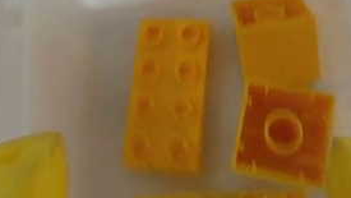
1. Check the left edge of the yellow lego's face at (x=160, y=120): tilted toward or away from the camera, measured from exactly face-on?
Away from the camera.
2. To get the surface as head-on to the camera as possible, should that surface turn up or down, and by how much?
Turn it down by 14 degrees.
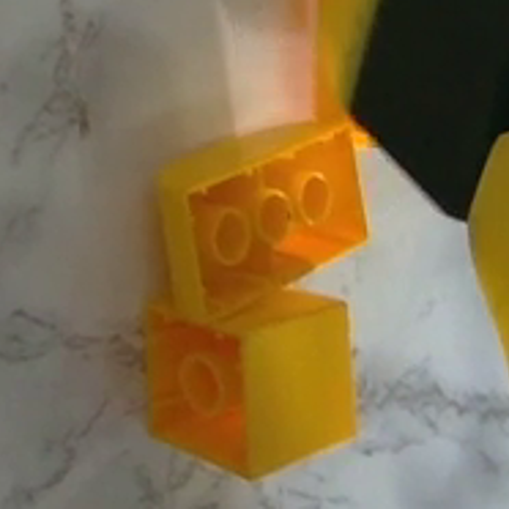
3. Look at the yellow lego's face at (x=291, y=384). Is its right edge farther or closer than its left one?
Farther.
